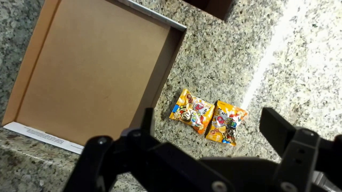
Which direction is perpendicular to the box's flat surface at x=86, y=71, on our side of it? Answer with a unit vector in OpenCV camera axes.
x=0.10, y=0.13, z=-0.99
